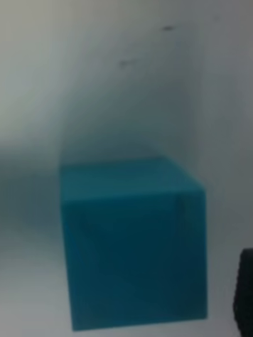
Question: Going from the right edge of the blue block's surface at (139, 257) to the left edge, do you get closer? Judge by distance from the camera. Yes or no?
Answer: yes

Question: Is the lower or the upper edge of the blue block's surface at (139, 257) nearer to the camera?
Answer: the upper edge

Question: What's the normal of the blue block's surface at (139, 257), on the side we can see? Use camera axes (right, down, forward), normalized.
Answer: [0.15, 0.17, -0.97]

